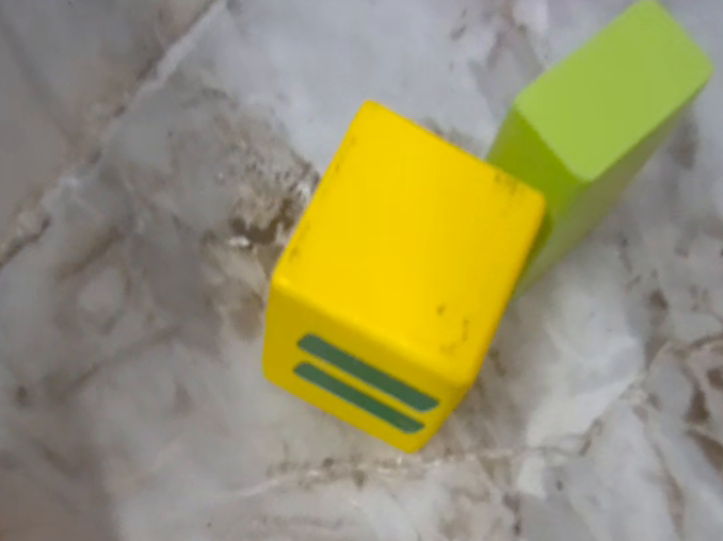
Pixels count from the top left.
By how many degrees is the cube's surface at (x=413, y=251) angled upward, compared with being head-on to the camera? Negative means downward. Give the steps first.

Normal (right, down, forward): [0.14, -0.51, -0.85]
Result: 32

